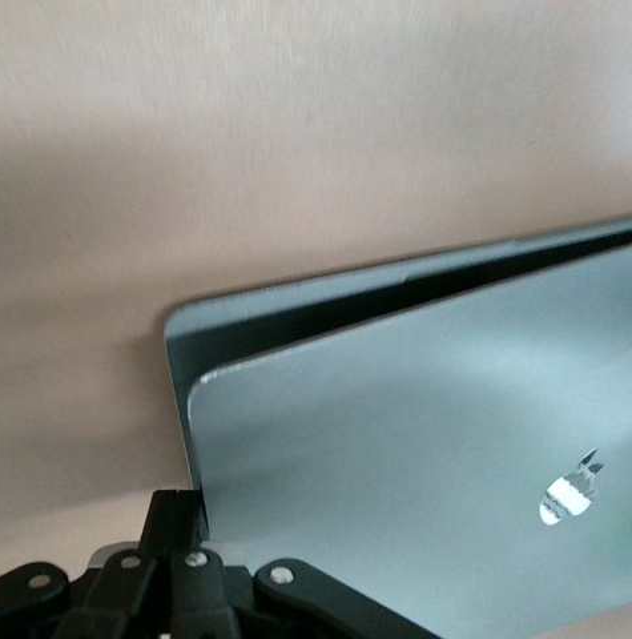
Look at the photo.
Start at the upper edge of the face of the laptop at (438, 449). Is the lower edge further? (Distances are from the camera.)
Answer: Yes
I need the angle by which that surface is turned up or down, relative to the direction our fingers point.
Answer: Down by 21°
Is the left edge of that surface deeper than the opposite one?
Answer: No
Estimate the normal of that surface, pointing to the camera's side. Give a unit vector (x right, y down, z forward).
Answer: x=0.41, y=0.41, z=-0.81
